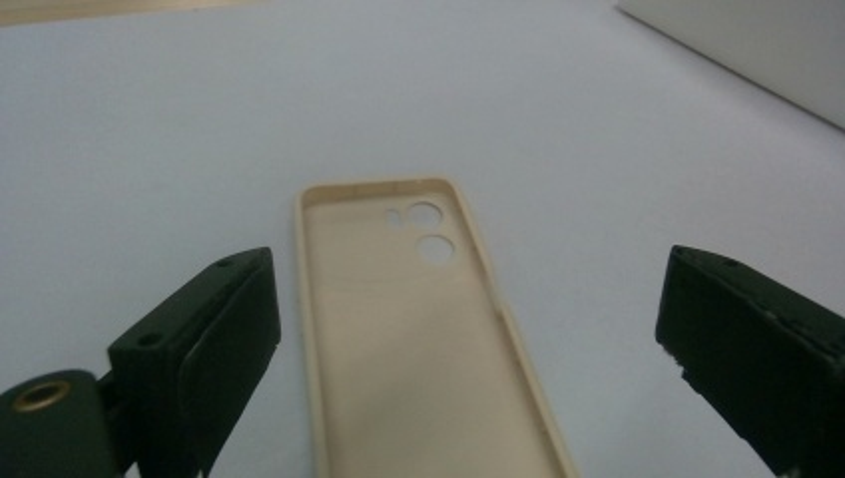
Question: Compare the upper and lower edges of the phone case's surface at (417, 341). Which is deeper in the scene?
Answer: the upper edge

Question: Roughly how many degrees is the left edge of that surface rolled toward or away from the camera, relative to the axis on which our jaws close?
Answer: toward the camera by 8°

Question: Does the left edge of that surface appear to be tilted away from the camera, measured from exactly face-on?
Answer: no

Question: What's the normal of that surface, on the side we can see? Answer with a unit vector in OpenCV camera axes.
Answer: x=0.14, y=-0.63, z=-0.77

